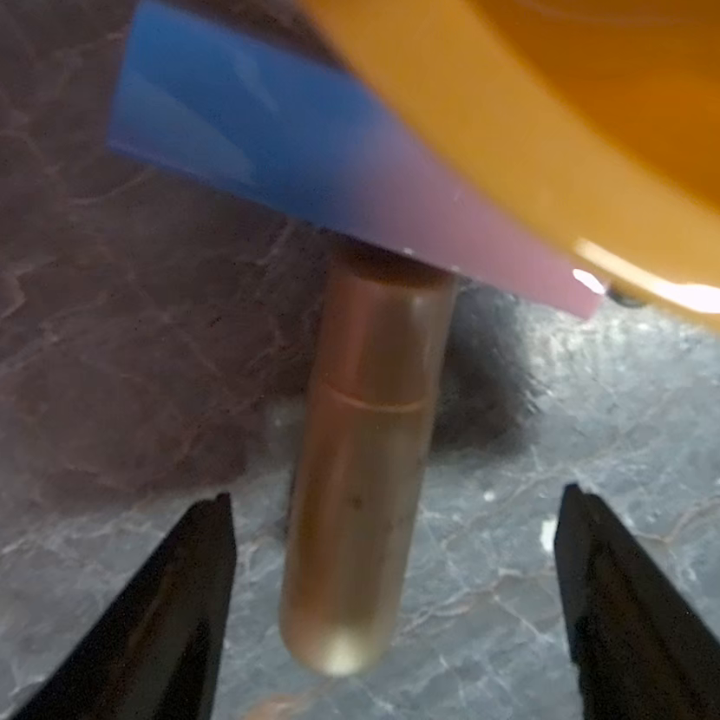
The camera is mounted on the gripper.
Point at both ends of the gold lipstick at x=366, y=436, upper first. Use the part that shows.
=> x=389, y=245 and x=336, y=676
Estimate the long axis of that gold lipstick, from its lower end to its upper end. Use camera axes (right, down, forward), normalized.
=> (0.11, -0.88, -0.46)
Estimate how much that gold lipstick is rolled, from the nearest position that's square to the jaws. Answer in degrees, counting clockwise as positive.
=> 8
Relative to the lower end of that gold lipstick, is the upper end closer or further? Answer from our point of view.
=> Closer.
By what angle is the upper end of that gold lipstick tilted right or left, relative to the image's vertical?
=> Right by 7 degrees.
